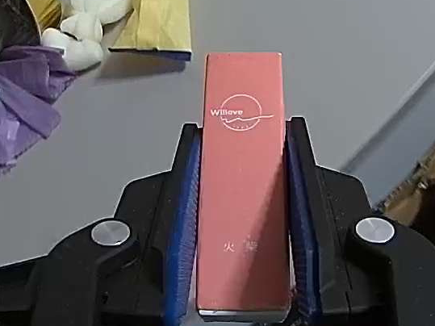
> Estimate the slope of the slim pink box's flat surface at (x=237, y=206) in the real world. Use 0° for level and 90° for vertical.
9°
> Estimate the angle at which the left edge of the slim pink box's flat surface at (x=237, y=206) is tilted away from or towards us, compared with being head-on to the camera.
6° away
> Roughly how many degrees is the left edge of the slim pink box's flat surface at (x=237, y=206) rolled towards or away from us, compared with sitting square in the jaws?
5° away
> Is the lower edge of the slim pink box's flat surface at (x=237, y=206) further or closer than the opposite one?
closer
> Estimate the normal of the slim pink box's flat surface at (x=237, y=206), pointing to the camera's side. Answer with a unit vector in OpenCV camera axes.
[-0.13, -0.44, -0.89]
